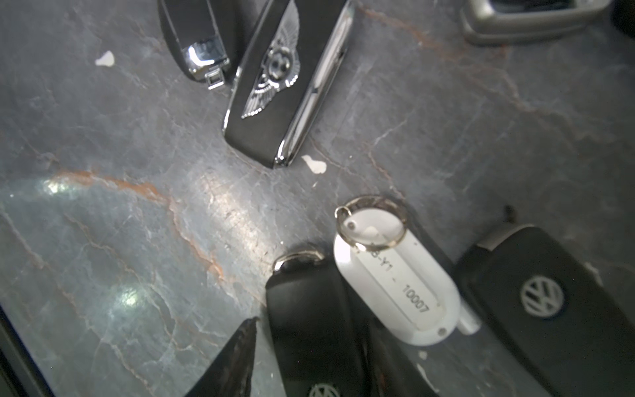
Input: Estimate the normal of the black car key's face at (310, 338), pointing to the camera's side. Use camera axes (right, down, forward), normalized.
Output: x=-0.14, y=0.00, z=-0.99
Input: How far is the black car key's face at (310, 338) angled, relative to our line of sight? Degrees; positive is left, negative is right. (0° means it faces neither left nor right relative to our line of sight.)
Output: 12
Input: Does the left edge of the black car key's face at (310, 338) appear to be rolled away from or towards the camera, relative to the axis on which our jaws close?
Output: away
